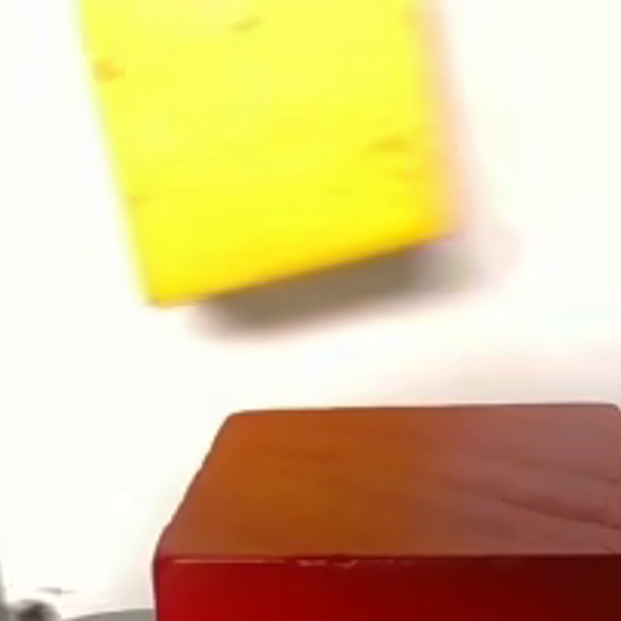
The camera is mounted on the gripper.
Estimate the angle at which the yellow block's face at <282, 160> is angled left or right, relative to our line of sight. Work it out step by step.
Normal (right, down, forward): x=-0.03, y=0.11, z=-0.99
Result: 3° left

